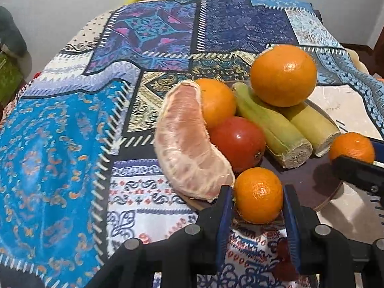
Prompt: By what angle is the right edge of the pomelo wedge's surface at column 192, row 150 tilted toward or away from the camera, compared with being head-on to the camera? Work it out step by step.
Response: Normal (right, down, forward): x=0.12, y=-0.39, z=-0.91
Result: Away by 8°

